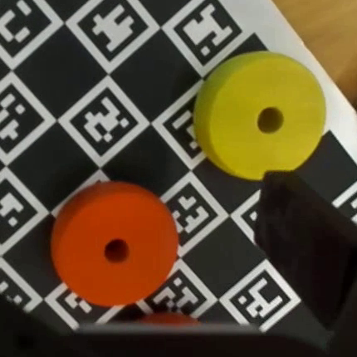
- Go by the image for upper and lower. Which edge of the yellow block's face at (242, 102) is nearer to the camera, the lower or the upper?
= Upper.
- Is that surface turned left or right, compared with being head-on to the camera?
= Right.
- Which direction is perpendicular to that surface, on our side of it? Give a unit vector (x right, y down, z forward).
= (0.37, 0.30, -0.88)
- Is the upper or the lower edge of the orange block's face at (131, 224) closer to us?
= Upper.
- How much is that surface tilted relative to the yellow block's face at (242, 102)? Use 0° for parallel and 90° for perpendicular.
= 1°.
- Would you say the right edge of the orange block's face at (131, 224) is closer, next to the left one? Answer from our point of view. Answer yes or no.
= No.
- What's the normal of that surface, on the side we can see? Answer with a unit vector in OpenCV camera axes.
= (0.36, 0.30, -0.88)
